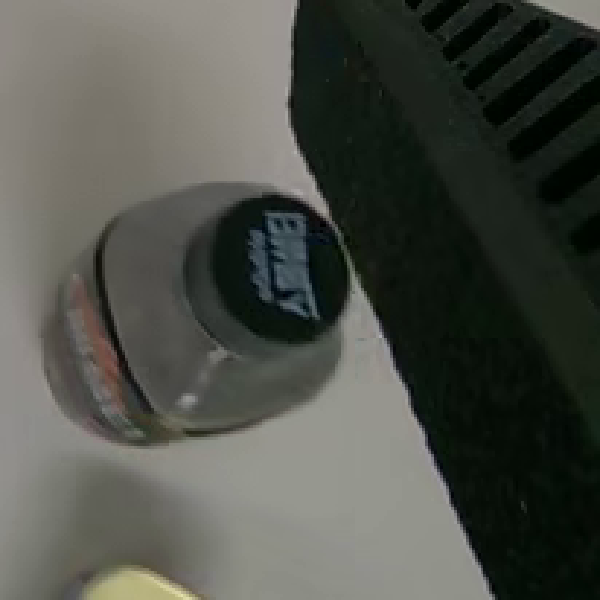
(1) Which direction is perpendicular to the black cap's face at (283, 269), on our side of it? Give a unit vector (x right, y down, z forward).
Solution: [0.37, -0.18, -0.91]
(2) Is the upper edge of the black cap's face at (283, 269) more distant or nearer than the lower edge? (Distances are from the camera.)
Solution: More distant.
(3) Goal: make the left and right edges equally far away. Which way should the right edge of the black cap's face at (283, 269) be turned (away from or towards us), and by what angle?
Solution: Turn it 22° towards us.
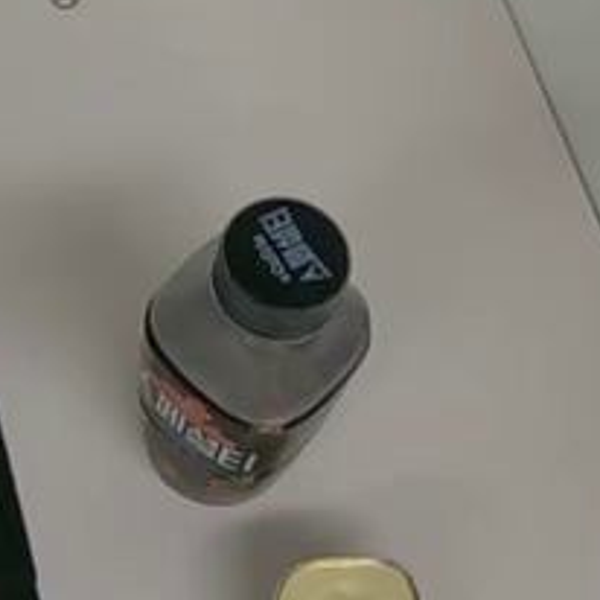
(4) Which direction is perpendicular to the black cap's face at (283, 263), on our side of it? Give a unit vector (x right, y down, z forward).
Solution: [0.18, -0.44, -0.88]
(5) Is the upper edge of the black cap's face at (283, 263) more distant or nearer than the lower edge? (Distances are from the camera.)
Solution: More distant.
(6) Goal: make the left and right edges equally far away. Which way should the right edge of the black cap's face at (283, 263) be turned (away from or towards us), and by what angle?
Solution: Turn it 11° towards us.
